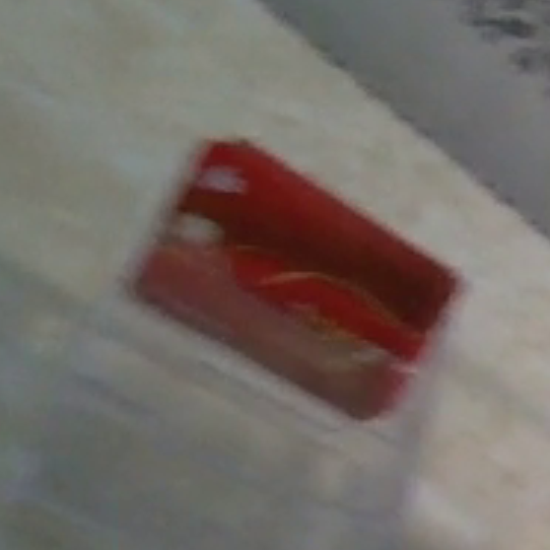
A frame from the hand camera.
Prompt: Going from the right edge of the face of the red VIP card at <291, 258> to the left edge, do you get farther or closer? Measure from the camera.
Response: Closer.

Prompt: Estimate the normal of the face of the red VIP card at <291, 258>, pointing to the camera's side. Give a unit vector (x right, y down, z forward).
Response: x=0.22, y=-0.06, z=-0.97

